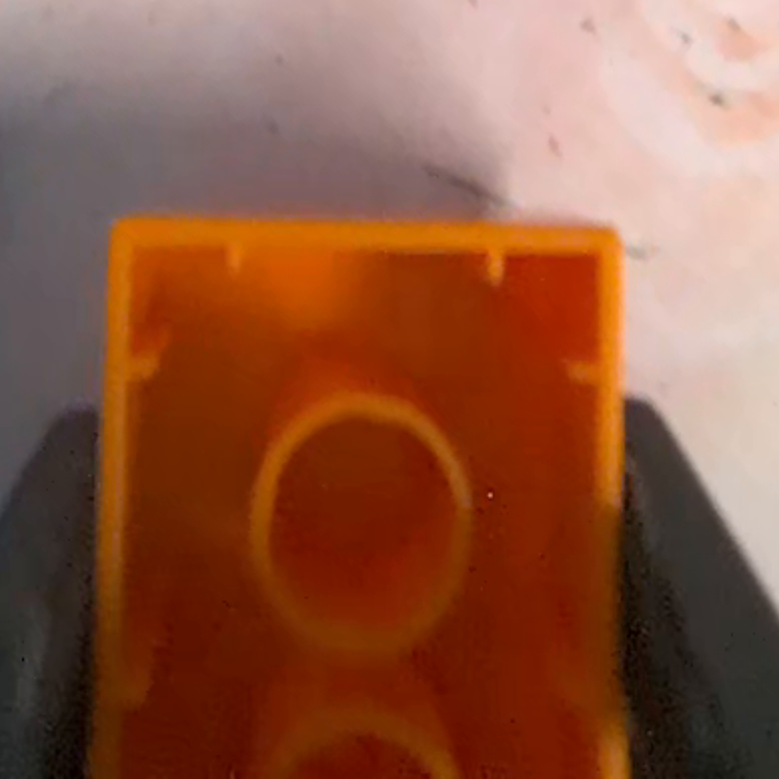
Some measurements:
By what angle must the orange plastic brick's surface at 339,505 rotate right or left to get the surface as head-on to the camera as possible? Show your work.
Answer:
Normal (right, down, forward): (0.11, 0.18, -0.98)
Result: turn it left by 4°
